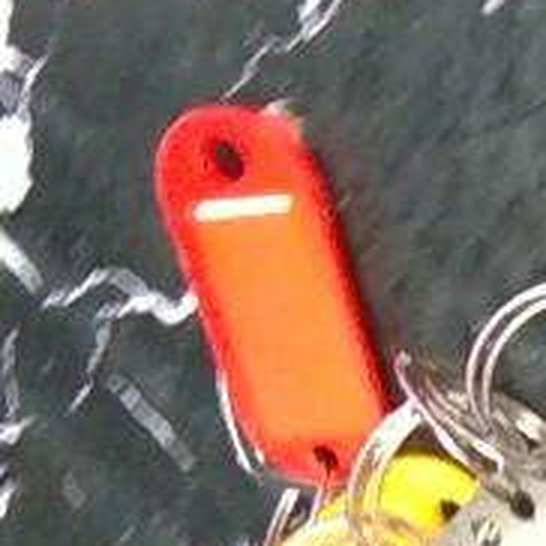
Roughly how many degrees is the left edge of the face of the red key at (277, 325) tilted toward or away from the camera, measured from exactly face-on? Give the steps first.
Normal (right, down, forward): (-0.61, 0.26, -0.74)
Result: 40° away
